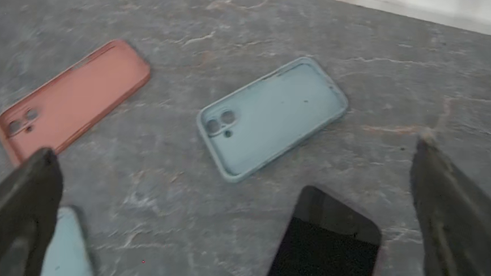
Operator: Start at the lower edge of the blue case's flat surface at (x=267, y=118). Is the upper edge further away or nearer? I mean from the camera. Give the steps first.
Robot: Normal (right, down, forward): [0.01, -0.50, -0.86]
Result: further away
